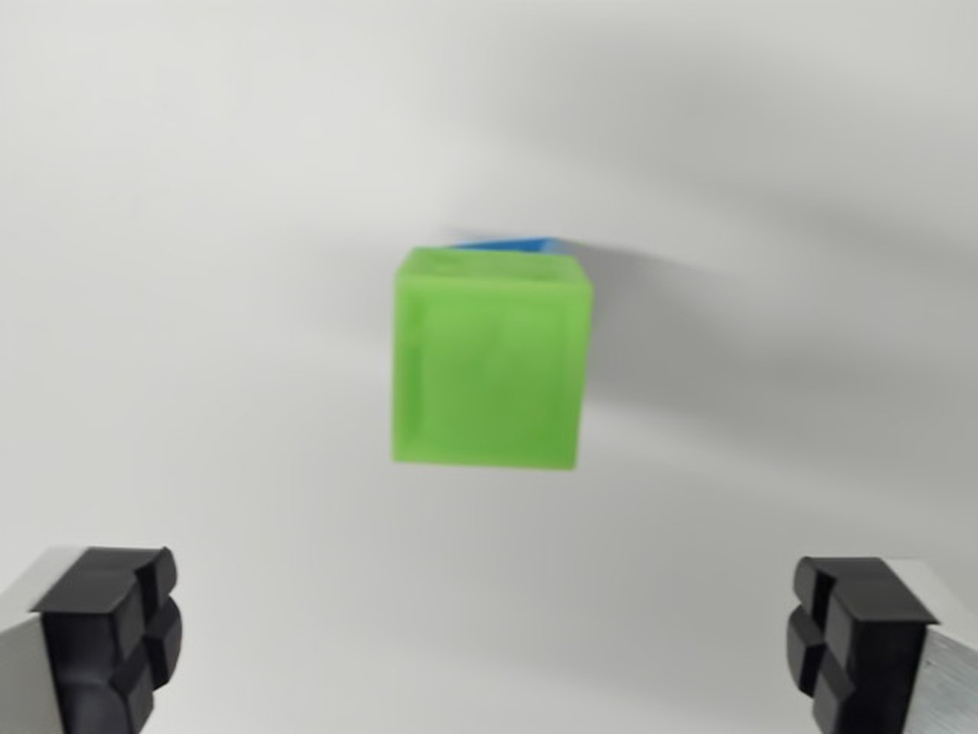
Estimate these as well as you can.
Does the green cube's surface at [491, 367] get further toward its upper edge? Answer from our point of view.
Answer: nope
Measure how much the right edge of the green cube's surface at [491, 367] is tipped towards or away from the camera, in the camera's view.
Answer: 0 deg
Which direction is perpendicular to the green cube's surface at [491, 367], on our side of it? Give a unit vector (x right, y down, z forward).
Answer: (0.00, 0.28, -0.96)
